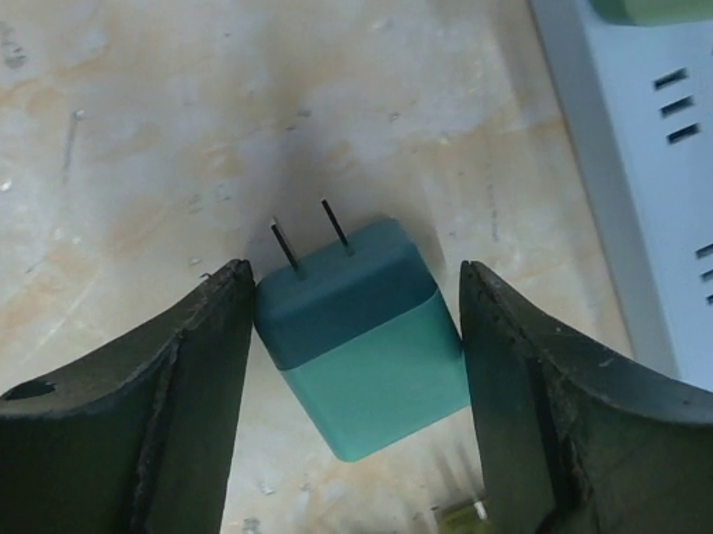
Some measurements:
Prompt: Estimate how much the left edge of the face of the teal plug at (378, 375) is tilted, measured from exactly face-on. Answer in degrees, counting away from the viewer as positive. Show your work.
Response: Normal (right, down, forward): (0.13, 0.40, -0.91)
Result: -11

